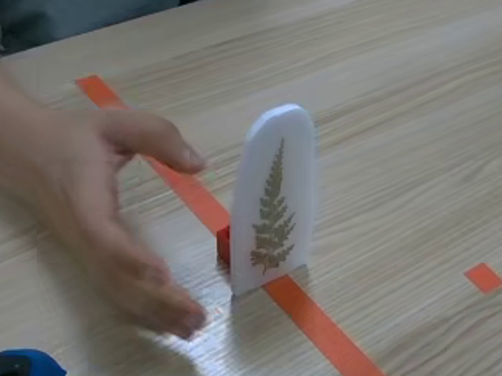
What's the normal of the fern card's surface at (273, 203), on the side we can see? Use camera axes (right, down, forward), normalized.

x=0.52, y=0.57, z=-0.63

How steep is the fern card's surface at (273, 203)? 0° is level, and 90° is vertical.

89 deg

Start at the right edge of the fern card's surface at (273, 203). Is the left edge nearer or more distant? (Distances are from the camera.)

nearer

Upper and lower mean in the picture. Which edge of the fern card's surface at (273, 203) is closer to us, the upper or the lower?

the upper edge

